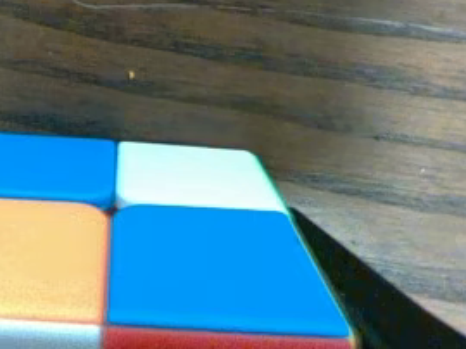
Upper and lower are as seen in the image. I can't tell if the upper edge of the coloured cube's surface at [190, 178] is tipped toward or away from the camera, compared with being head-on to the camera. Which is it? Away.
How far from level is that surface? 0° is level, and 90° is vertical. 87°.
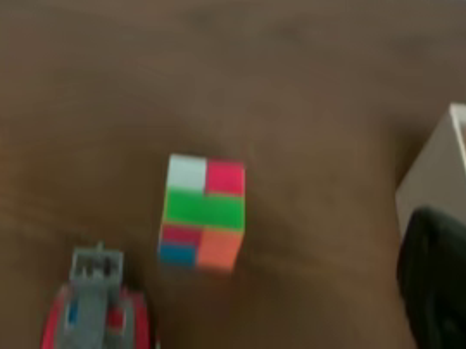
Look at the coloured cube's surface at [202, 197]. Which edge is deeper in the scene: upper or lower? Upper.
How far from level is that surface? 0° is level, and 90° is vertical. 1°.
